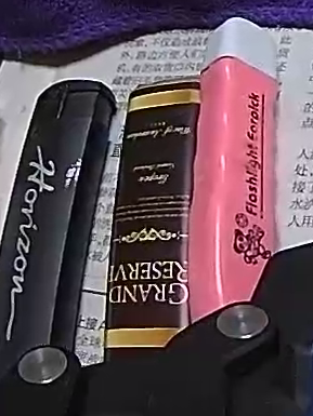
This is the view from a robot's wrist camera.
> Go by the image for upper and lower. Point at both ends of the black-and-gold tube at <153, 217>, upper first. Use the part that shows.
<167, 75> and <148, 359>
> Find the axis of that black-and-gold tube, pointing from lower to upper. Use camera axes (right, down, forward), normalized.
(0.09, -0.91, 0.41)
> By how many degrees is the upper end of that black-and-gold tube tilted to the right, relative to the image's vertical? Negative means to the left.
4
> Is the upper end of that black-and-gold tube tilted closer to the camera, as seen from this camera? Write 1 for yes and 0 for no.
0
